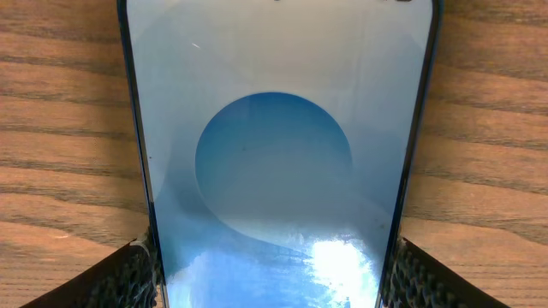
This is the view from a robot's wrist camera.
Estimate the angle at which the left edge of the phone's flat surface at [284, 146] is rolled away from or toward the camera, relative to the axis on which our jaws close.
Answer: 0°.
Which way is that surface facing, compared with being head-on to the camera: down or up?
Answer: Down.
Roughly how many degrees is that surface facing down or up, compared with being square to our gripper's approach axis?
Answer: 6° up.
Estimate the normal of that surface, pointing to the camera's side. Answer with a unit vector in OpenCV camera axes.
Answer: (-0.02, 0.34, -0.94)
